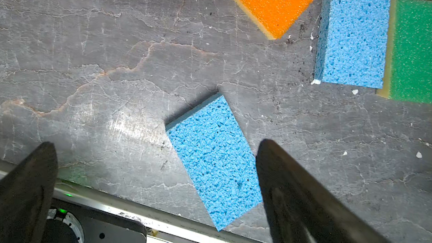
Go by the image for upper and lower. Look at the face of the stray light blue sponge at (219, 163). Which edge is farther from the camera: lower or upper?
Lower.
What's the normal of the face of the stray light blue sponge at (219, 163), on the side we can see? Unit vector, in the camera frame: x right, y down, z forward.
x=0.29, y=0.33, z=-0.90
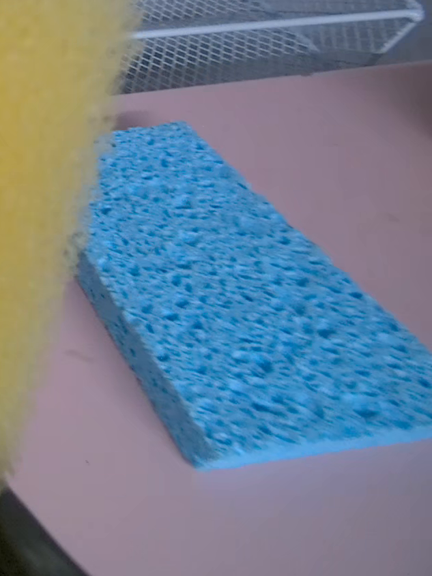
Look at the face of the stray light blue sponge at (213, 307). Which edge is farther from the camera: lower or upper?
Upper.
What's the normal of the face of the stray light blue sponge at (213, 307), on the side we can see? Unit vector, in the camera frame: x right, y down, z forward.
x=0.45, y=-0.56, z=-0.70
